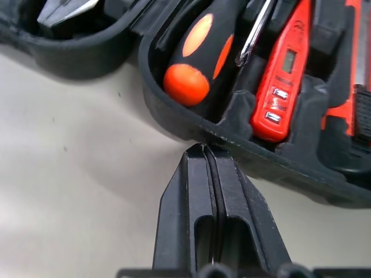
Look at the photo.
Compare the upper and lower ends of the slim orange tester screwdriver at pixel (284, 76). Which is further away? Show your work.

Ends: lower (266, 140); upper (305, 0)
Axis, upper to lower (right, down, forward): (-0.37, 0.85, -0.37)
Result: Upper.

